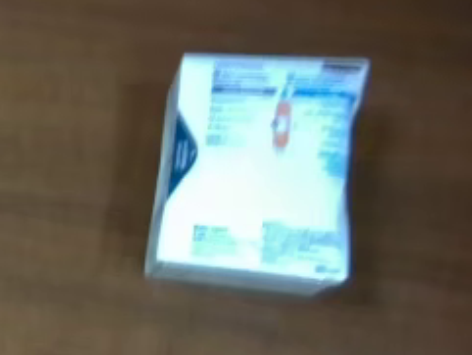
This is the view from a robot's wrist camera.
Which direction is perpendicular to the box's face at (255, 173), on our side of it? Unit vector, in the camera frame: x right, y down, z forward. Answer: (0.23, -0.32, -0.92)
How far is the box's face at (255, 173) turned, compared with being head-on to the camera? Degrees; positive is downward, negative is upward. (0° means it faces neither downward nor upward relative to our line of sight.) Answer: -20
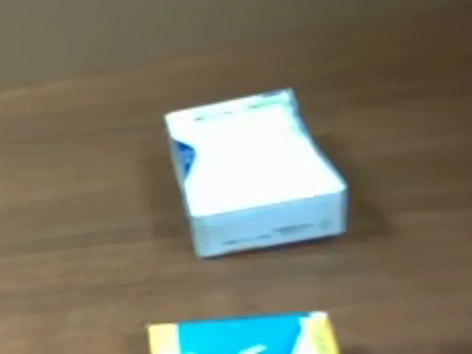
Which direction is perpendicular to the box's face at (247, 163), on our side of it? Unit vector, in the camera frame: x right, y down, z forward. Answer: (-0.08, -0.74, -0.66)
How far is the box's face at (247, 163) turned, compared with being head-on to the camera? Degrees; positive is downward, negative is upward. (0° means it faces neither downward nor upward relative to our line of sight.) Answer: -49
